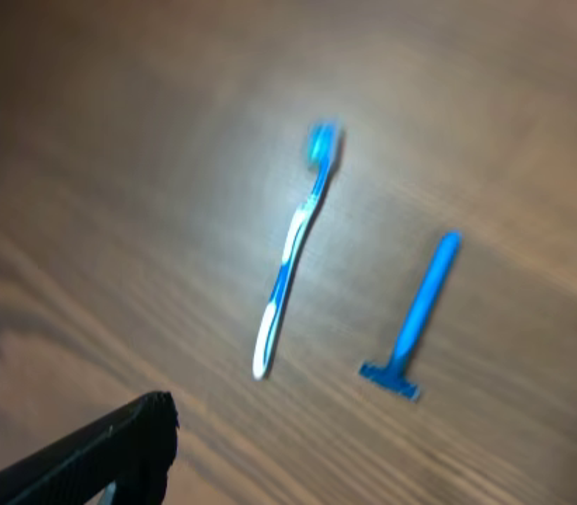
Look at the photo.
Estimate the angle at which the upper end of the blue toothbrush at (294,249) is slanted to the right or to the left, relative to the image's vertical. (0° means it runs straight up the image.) 18° right.
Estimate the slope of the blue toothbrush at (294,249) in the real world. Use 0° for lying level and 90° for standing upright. 1°.
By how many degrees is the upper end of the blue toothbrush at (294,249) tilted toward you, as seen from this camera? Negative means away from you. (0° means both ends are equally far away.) -6
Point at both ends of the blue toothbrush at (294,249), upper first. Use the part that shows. (336,124) and (252,378)
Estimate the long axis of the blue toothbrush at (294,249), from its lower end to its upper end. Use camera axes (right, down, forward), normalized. (0.31, -0.95, 0.09)
